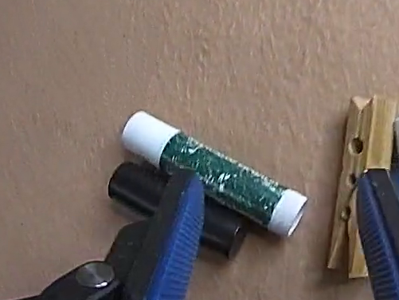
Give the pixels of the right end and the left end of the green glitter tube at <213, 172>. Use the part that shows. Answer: <300, 219> and <127, 122>
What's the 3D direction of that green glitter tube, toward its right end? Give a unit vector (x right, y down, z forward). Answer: x=0.82, y=0.46, z=-0.34
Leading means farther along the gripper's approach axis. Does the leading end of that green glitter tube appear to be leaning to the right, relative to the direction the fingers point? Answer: No
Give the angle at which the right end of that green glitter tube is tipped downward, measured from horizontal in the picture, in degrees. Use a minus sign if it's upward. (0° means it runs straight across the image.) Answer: 30
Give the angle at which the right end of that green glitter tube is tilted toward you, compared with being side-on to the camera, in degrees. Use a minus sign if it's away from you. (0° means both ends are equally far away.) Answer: 18
